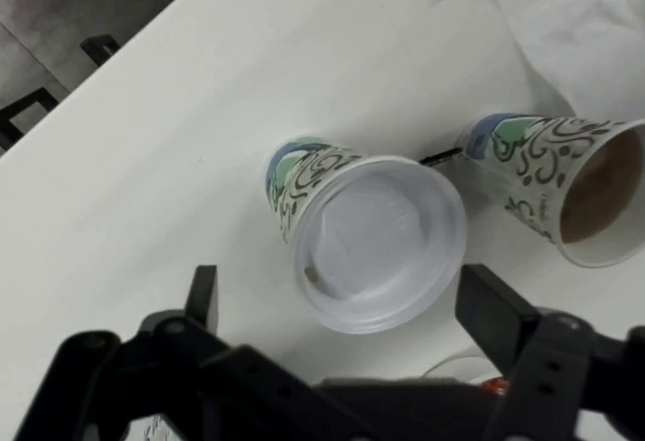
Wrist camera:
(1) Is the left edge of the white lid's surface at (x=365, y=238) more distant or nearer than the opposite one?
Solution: nearer
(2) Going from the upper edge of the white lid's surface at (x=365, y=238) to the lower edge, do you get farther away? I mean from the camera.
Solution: yes
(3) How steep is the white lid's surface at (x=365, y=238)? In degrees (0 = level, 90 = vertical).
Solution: 3 deg
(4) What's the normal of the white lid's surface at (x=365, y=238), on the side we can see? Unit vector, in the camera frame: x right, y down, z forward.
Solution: (0.33, 0.35, -0.88)
